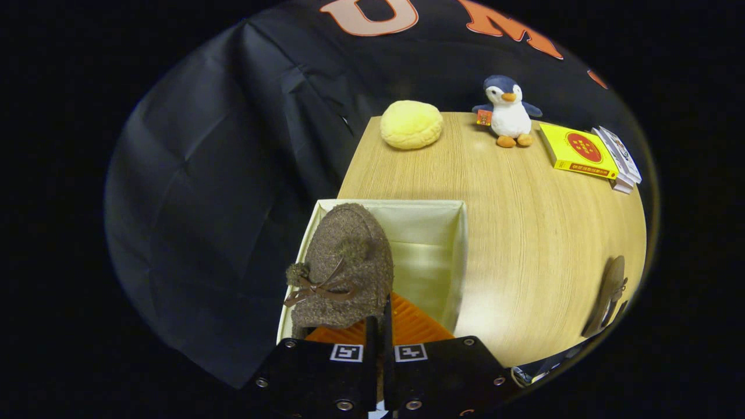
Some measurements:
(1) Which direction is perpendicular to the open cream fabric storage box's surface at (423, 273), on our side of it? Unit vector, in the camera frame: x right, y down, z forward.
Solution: [-0.34, -0.40, -0.85]
